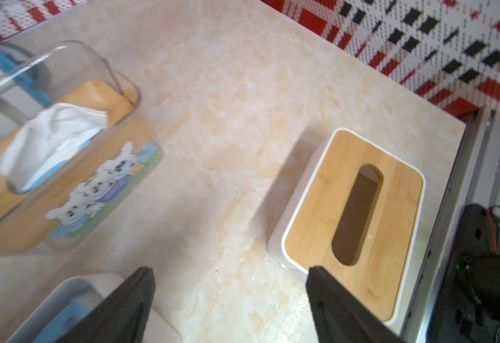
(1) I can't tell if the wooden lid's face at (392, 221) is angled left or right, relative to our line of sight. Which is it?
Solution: Right.
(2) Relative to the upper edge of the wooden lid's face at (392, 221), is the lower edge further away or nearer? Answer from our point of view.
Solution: Nearer.
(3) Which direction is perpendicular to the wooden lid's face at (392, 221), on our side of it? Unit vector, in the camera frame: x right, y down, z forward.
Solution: (0.18, -0.37, -0.91)
